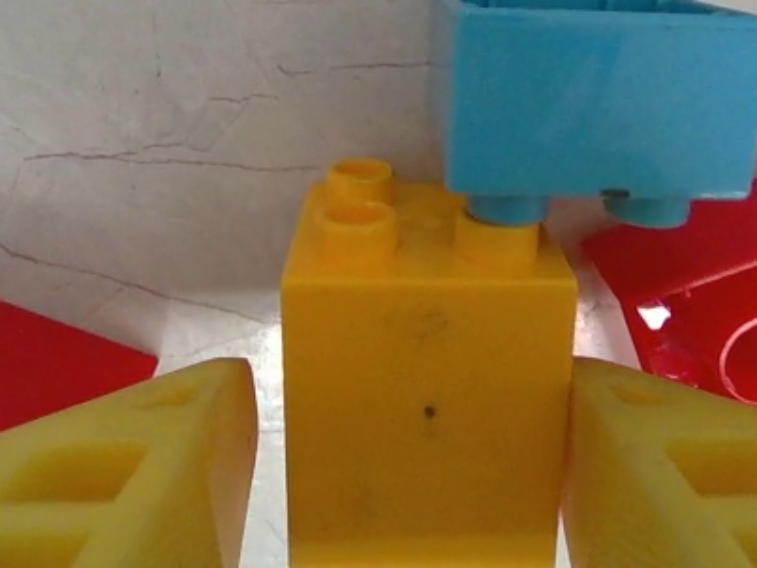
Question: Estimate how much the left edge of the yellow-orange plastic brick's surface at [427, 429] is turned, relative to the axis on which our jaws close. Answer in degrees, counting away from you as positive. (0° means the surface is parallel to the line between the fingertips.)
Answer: -2

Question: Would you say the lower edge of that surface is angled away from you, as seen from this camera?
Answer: Yes.

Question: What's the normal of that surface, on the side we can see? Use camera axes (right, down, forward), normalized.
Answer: (0.01, 0.43, -0.90)

